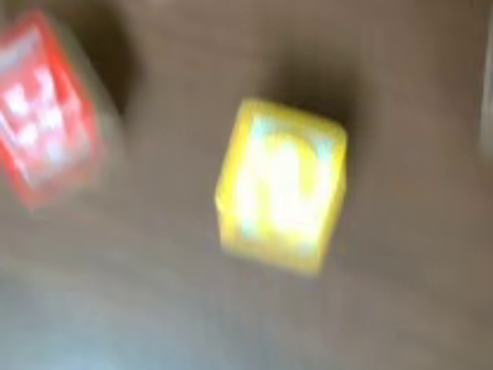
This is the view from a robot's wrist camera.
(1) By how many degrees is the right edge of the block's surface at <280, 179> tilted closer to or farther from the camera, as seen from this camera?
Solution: 2 degrees closer
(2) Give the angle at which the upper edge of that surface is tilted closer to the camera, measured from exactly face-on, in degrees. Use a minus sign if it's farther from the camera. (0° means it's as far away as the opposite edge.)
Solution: 4
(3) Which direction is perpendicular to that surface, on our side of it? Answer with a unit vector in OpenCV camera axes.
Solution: [-0.08, 0.07, -0.99]
